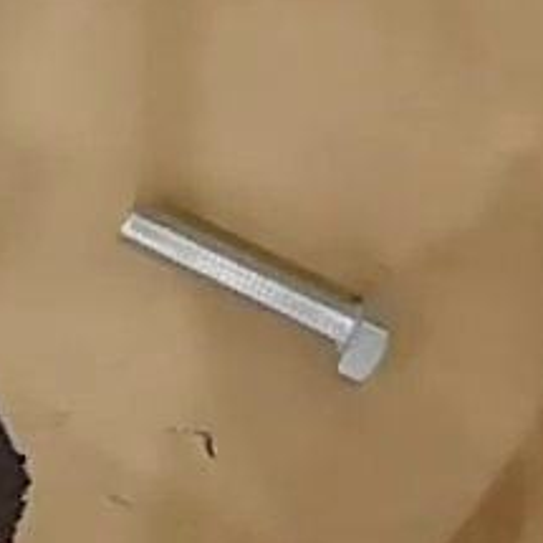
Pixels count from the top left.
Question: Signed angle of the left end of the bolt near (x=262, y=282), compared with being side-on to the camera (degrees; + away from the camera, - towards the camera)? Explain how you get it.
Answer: Ends: left (x=127, y=213); right (x=391, y=348)
Axis, right to left (right, down, forward): [-0.88, -0.46, 0.07]
Result: 4

